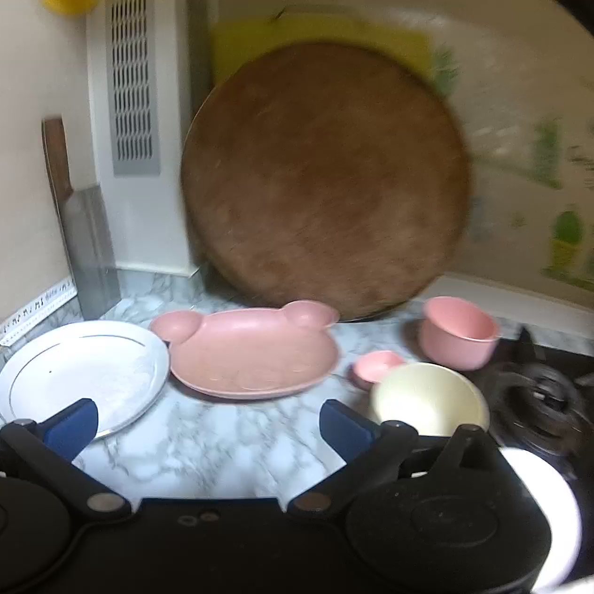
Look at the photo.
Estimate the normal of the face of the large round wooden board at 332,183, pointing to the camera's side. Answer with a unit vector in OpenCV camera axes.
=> x=-0.05, y=0.50, z=-0.87
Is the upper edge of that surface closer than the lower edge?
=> yes
